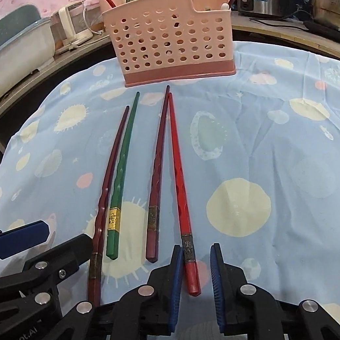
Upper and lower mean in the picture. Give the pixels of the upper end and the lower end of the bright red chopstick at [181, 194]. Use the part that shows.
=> [170, 92] and [195, 296]
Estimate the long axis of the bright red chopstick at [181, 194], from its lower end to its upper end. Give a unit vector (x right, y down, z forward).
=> x=-0.06, y=-0.73, z=0.68
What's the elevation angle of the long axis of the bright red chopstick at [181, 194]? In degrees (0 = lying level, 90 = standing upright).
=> 1 degree
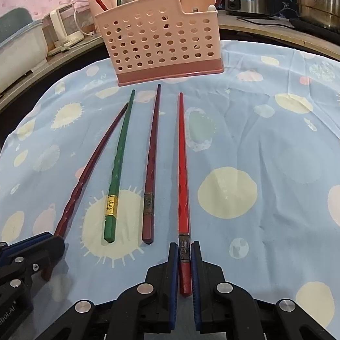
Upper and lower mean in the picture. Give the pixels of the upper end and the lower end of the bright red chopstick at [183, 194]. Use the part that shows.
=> [180, 92] and [186, 296]
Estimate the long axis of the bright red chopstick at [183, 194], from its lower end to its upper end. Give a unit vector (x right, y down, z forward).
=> x=0.02, y=-0.71, z=0.70
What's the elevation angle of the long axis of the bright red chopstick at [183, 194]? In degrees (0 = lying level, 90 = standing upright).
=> 4 degrees
